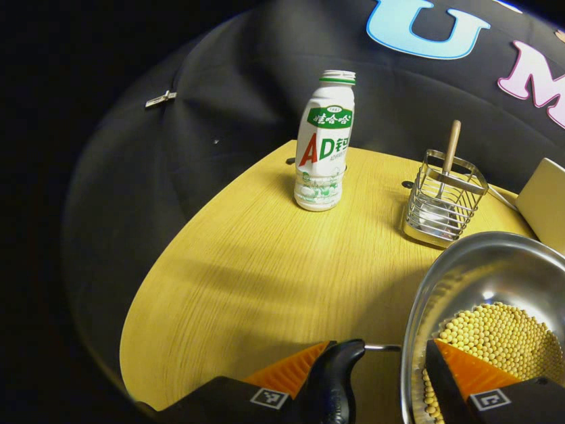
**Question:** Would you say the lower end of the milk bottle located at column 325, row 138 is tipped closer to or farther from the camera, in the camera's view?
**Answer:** farther

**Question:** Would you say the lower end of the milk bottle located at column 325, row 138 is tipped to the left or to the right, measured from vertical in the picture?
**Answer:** left

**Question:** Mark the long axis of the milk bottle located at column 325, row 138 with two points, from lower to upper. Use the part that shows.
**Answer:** column 314, row 211 and column 344, row 70

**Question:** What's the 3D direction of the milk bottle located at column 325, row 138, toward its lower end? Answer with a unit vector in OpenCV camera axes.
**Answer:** x=0.03, y=0.87, z=0.49

